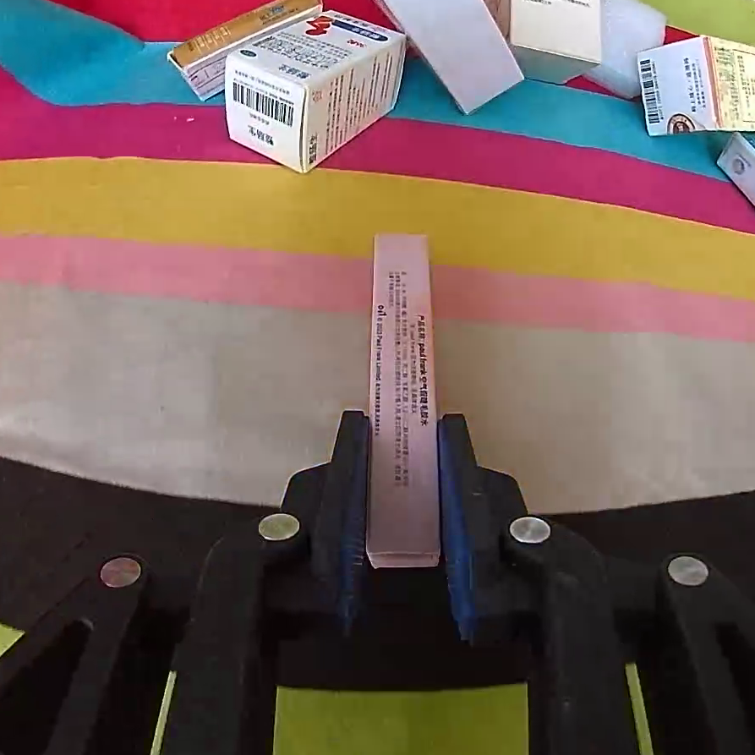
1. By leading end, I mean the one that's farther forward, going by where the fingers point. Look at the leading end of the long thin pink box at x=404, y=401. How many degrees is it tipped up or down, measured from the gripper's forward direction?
up by 36°
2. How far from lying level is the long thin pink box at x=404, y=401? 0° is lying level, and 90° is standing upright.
0°
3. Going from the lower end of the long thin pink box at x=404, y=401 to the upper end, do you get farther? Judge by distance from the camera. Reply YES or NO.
YES
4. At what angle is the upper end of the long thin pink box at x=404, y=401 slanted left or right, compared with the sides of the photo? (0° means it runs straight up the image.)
0°
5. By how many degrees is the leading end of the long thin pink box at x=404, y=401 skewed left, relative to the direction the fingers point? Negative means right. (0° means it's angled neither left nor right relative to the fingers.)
0
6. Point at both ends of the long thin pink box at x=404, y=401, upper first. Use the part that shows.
x=403, y=233 and x=405, y=568
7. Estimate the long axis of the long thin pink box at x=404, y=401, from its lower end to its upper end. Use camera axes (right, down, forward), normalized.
[0.02, -0.87, 0.49]
